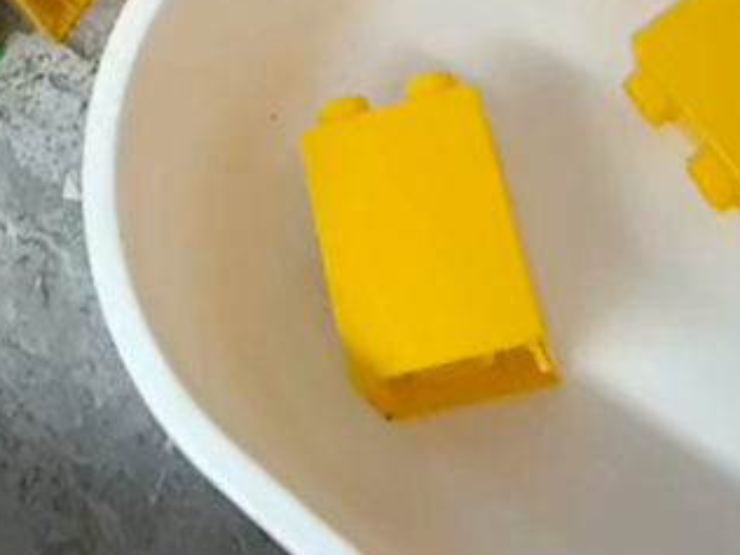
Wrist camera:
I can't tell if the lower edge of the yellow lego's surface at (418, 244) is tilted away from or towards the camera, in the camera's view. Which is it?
towards the camera
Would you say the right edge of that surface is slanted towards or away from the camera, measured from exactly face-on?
towards the camera
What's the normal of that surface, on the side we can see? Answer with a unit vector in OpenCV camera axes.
x=-0.18, y=-0.23, z=-0.96
